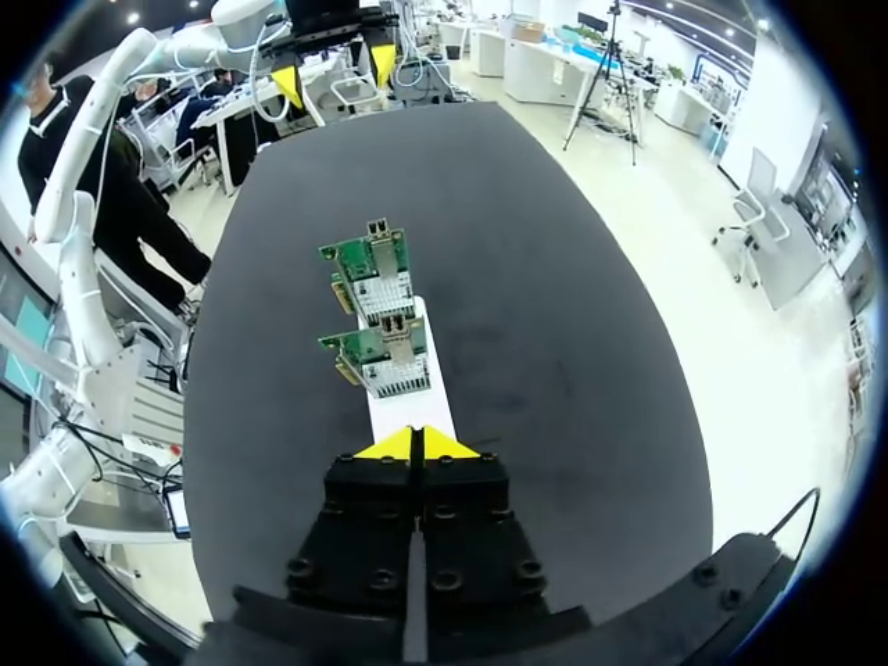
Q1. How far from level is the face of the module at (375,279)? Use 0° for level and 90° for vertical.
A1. 88°

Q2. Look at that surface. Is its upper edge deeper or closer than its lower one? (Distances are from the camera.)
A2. Closer

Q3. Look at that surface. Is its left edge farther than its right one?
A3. No

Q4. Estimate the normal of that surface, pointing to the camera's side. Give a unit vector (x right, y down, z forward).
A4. x=0.23, y=0.86, z=-0.46

